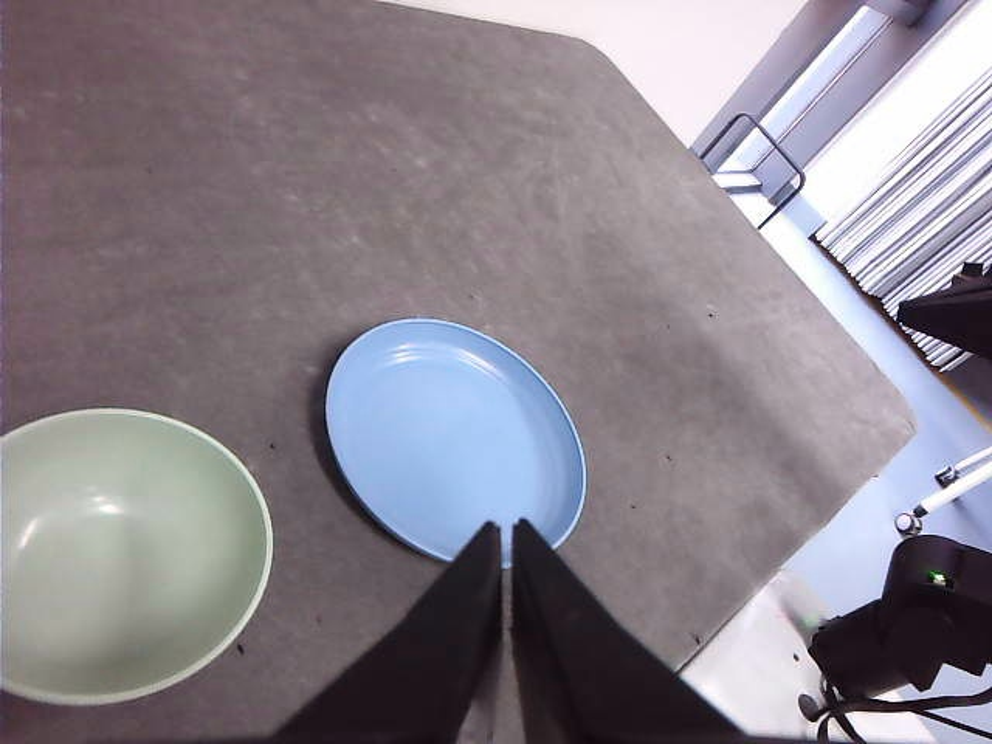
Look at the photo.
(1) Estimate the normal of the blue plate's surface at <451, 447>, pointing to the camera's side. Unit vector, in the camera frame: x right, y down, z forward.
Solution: (0.48, -0.60, -0.64)
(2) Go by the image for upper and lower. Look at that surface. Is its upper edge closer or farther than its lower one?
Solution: Farther
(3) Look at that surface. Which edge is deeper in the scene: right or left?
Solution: The right edge
